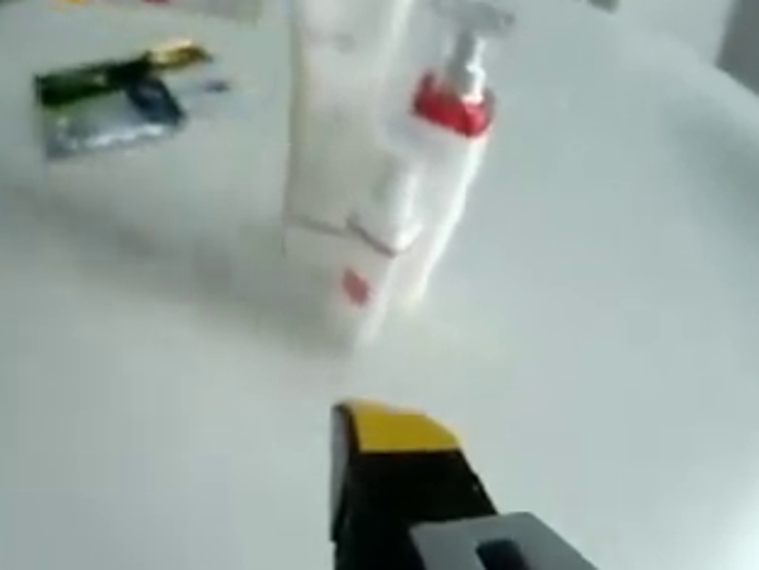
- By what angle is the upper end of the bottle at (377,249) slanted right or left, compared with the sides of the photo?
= right by 18 degrees
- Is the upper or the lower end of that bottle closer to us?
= upper
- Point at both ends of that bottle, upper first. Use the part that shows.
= (403,154) and (344,341)
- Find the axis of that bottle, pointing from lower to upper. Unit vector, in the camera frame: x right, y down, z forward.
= [0.26, -0.72, -0.65]
